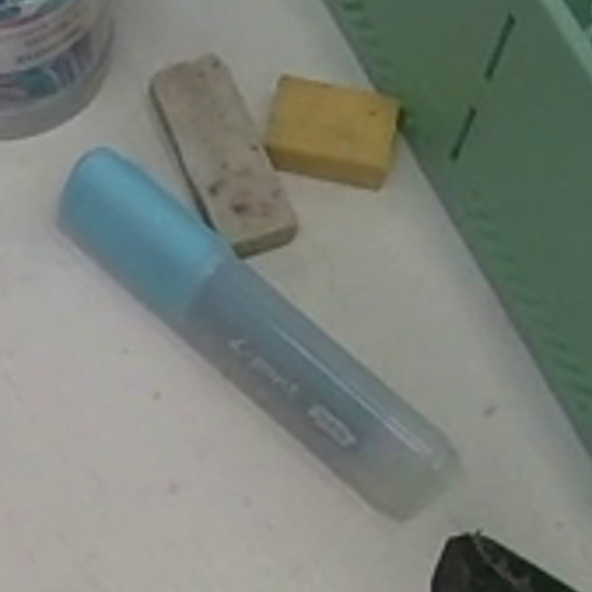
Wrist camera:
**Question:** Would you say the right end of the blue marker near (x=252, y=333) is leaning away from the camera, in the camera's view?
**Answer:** nope

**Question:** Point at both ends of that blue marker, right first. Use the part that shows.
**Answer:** (x=436, y=495) and (x=70, y=173)

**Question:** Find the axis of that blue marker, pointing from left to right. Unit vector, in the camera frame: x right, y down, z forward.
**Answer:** x=0.74, y=0.64, z=-0.18

